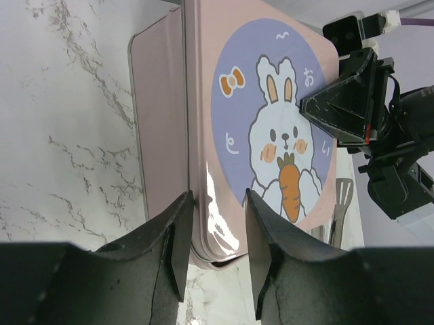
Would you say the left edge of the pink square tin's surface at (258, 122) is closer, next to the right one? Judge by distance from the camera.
Yes.

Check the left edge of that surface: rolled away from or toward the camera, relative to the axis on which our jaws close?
Toward.

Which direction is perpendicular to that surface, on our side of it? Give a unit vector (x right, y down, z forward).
x=0.66, y=-0.02, z=-0.75

